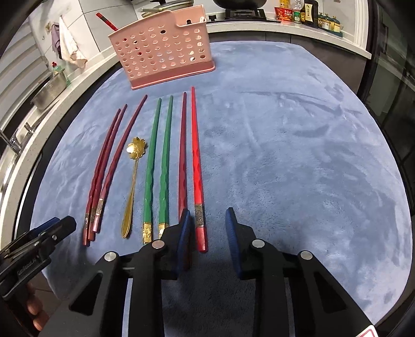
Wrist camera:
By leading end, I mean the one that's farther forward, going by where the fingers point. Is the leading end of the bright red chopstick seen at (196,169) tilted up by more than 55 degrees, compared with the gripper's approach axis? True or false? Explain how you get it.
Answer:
Ends: upper (192,86); lower (203,253)
Axis, lower to upper (right, down, forward): [-0.09, -0.83, 0.56]
Fingers: [0.01, -0.22, 0.98]
Result: false
